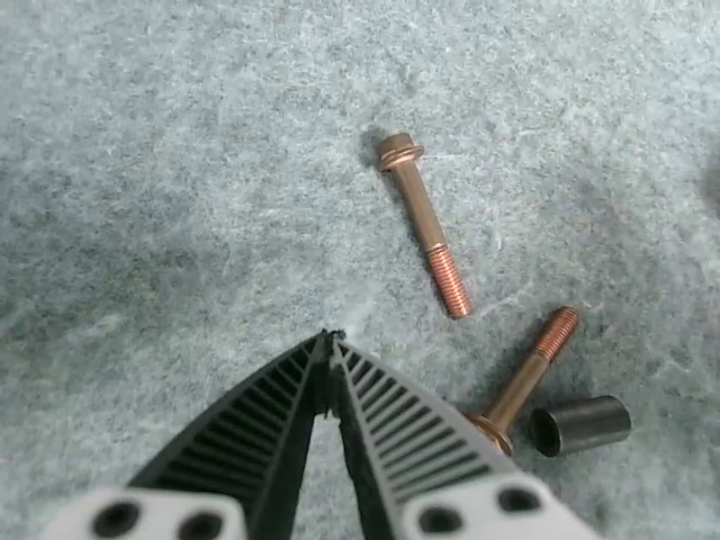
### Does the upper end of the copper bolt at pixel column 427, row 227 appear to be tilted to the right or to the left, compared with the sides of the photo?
Left

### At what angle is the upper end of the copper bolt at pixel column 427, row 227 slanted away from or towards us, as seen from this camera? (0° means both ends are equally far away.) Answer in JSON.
{"direction": "away", "degrees": 5}

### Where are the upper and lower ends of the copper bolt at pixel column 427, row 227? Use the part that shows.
column 390, row 136 and column 463, row 316

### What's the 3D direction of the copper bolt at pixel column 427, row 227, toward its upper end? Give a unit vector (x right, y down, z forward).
[-0.37, -0.93, 0.06]

